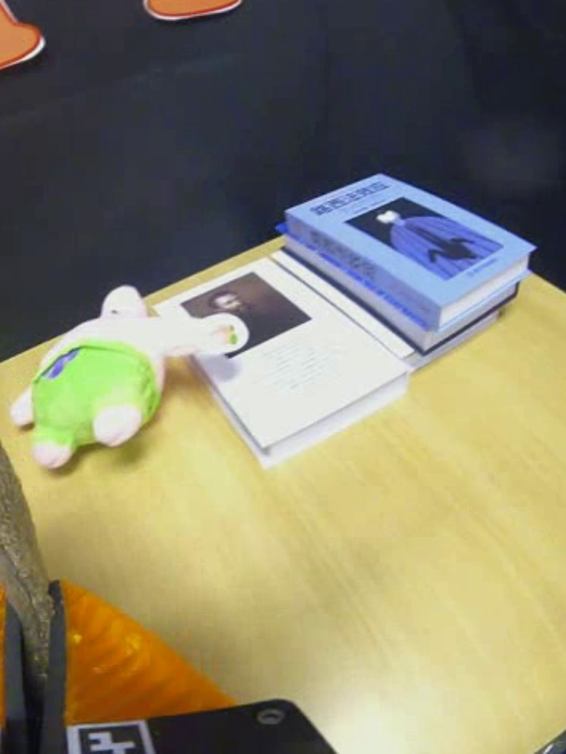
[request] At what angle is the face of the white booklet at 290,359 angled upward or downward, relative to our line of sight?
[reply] Up by 45°
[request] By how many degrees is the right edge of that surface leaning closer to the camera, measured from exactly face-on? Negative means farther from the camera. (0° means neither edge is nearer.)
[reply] 5
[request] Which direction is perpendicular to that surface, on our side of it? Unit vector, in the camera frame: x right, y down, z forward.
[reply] [-0.06, -0.68, -0.73]
